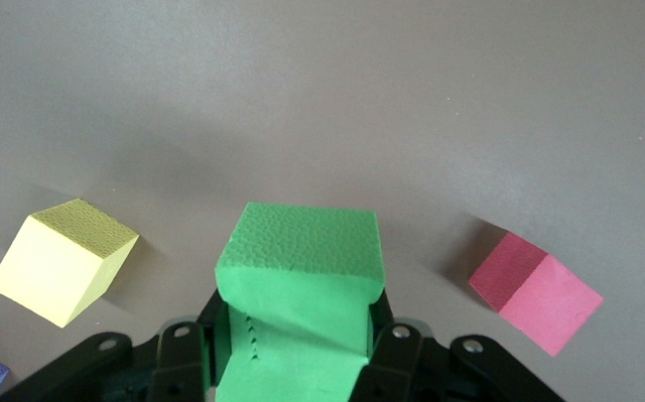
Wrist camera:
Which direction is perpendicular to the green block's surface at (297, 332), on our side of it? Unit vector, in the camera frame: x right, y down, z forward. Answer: [-0.03, 0.40, -0.92]
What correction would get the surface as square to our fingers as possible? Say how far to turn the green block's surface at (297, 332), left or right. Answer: Turn it 1 degree right
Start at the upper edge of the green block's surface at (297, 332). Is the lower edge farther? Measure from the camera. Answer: Yes
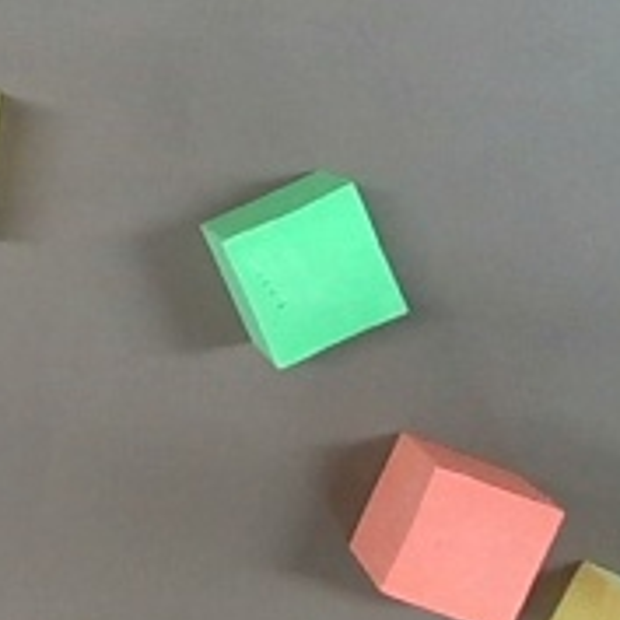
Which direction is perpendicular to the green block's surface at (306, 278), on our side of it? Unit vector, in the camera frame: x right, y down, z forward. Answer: [0.21, 0.17, -0.96]
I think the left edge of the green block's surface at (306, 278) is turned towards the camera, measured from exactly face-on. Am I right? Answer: Yes
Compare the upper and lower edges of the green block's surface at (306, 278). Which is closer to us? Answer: Upper
